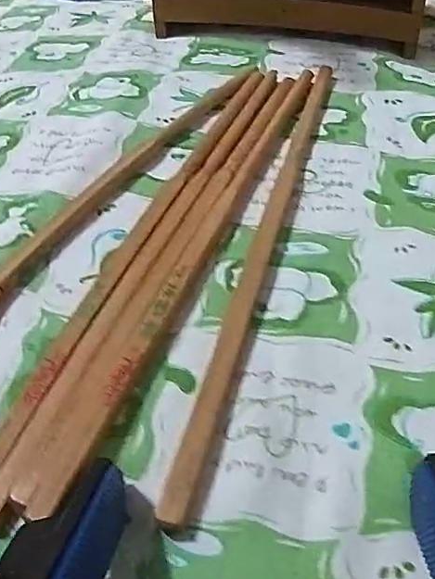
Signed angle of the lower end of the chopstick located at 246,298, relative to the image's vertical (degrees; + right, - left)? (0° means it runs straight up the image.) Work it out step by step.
Ends: lower 169,529; upper 328,68
Result: -19
